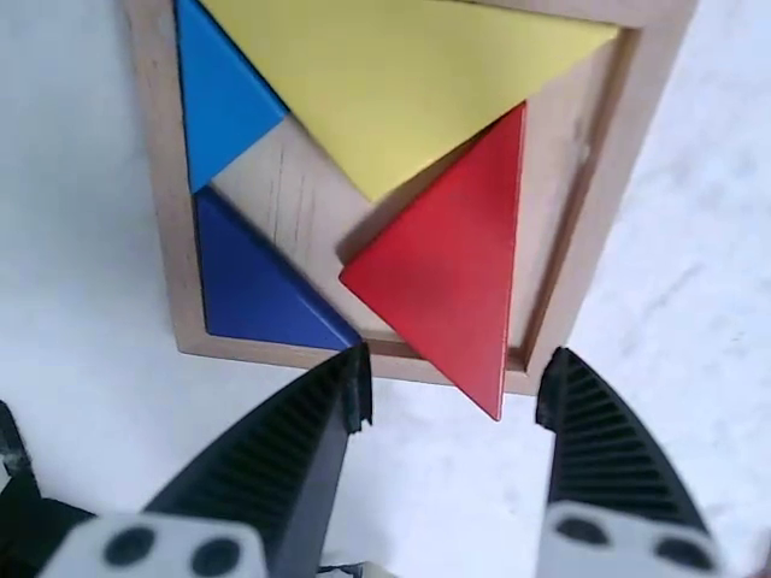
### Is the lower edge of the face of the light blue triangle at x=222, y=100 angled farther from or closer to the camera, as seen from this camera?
farther

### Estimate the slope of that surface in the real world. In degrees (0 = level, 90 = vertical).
1°

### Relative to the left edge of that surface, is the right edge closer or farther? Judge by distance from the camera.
closer

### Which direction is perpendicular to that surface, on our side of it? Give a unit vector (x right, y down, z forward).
[-0.09, 0.56, -0.83]

